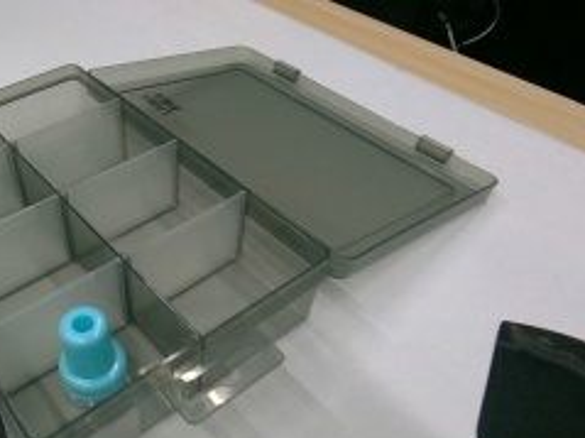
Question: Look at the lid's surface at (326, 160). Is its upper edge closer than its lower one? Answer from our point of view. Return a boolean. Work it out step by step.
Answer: Normal (right, down, forward): (0.15, -0.74, -0.66)
Result: False

